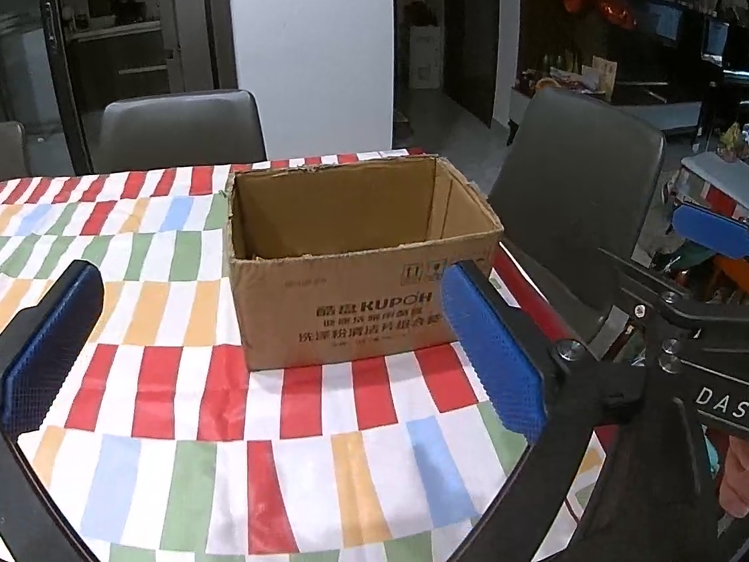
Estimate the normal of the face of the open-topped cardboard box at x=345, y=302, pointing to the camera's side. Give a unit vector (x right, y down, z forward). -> [0.24, 0.70, -0.68]
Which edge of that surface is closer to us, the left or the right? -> Left.
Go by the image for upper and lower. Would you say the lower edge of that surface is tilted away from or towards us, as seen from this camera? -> Away.
